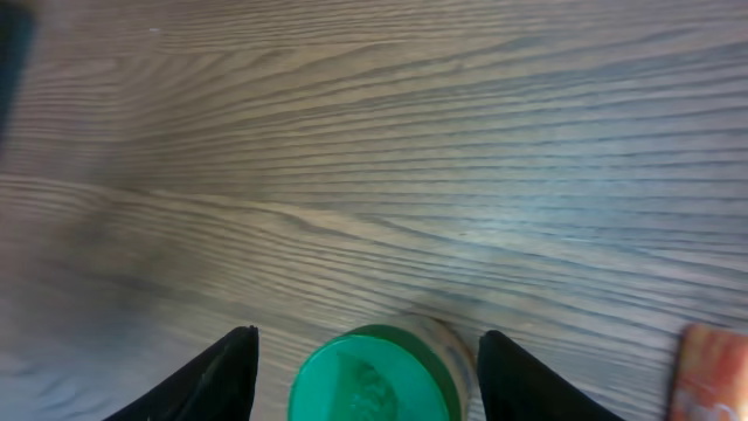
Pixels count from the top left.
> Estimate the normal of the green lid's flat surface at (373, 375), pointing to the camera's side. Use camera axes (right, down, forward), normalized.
[-0.31, -0.24, -0.92]
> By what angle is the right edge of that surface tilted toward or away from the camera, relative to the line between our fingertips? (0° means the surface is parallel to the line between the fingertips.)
18 deg toward the camera
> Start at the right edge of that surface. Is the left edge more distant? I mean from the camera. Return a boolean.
True
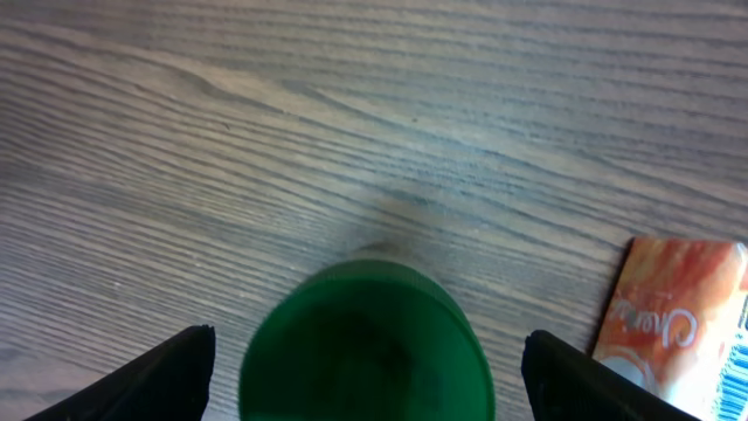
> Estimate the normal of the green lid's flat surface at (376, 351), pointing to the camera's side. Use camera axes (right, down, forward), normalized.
[-0.06, -0.03, -1.00]
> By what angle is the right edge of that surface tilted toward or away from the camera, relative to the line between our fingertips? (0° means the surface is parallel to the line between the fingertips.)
4 deg toward the camera
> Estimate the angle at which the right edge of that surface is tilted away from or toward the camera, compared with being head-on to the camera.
3 deg toward the camera
